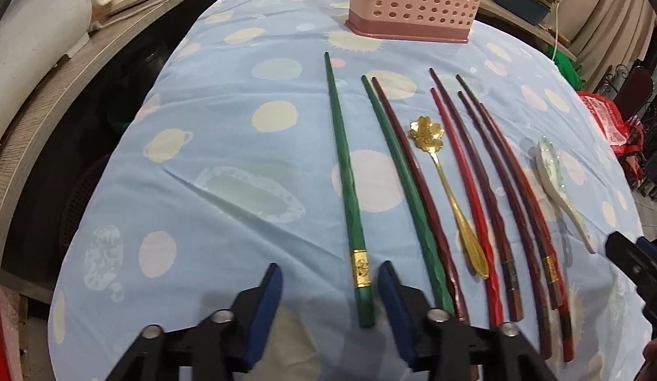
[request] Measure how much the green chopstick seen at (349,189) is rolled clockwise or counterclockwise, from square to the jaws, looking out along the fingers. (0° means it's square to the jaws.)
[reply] 7° CCW.
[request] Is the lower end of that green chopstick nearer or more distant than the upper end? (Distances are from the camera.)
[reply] Nearer.
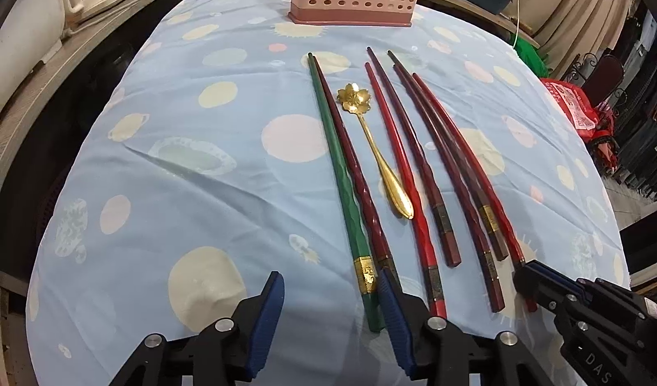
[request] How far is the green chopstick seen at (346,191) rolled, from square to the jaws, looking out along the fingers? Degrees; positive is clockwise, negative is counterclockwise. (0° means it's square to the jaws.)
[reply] -14
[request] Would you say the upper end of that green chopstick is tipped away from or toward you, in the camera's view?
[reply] Away.
